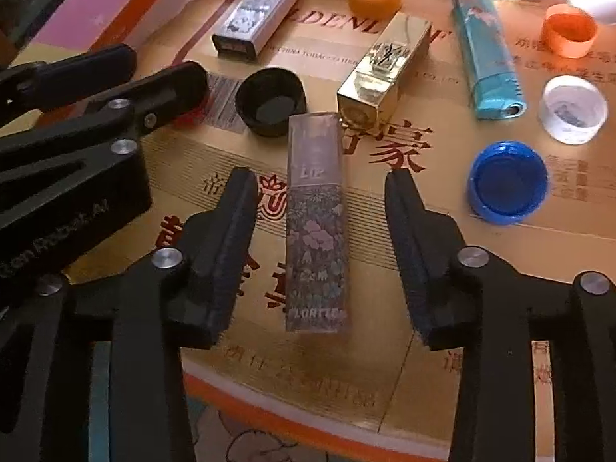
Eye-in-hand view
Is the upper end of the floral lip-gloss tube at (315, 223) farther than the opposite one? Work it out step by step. Ends: upper (316, 112); lower (315, 333)
Axis, lower to upper (right, down, forward): x=0.02, y=-0.97, z=0.24
Result: Yes.
